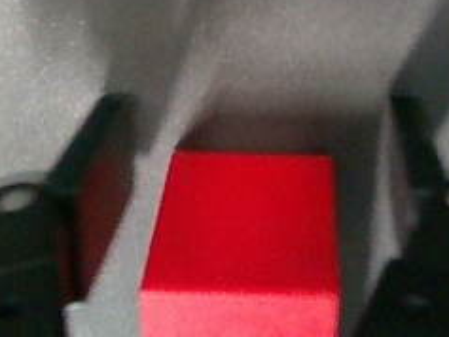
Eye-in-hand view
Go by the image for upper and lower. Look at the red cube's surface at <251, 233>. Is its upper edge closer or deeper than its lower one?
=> Deeper
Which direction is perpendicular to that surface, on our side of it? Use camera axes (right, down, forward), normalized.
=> (0.00, -0.78, -0.63)
